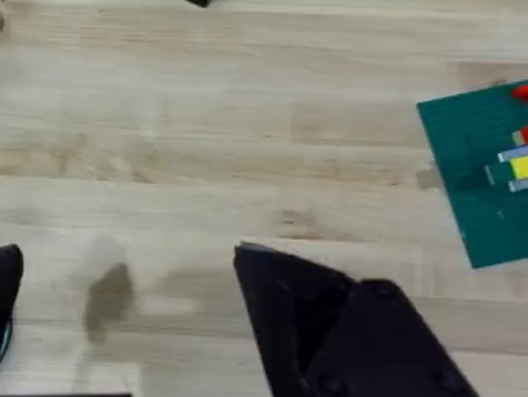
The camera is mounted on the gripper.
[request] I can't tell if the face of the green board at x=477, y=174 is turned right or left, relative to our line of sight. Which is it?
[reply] Right.
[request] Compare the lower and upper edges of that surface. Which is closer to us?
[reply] Lower.
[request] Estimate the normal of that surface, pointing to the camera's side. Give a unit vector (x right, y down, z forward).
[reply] x=0.21, y=-0.22, z=-0.95
